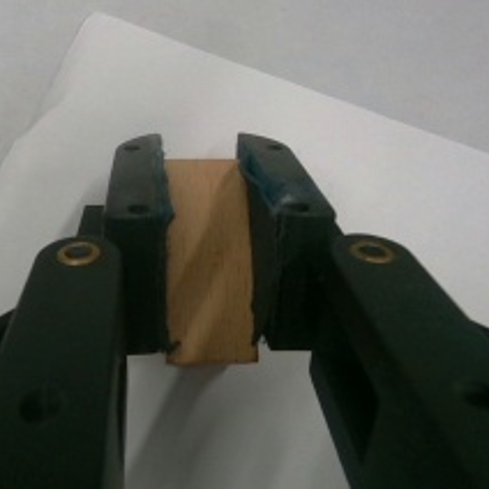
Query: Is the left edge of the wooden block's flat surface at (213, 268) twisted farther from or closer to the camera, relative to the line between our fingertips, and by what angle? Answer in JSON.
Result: {"direction": "farther", "degrees": 1}
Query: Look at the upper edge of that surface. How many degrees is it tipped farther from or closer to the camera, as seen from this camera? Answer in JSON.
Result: {"direction": "farther", "degrees": 13}
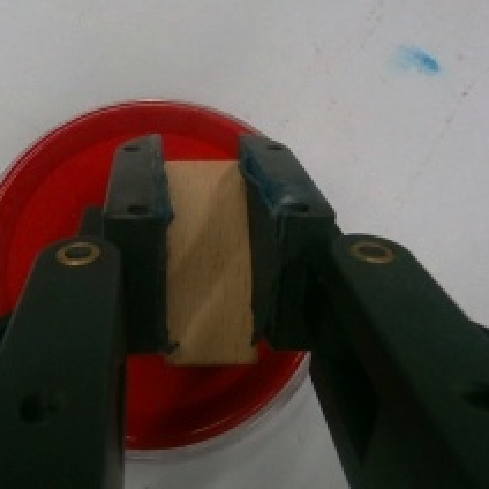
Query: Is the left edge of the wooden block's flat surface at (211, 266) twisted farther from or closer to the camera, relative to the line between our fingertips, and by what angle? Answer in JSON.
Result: {"direction": "farther", "degrees": 1}
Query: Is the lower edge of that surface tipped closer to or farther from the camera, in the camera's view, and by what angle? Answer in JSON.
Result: {"direction": "closer", "degrees": 5}
